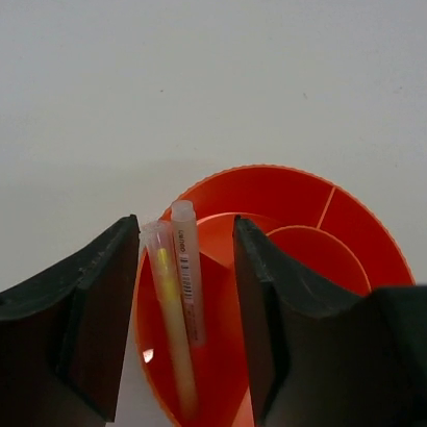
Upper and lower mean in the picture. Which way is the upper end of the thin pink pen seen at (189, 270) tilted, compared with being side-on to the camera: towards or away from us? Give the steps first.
Ends: upper (181, 200); lower (197, 346)
Axis, lower to upper (right, down, forward): x=-0.09, y=-0.96, z=-0.25
Result: towards
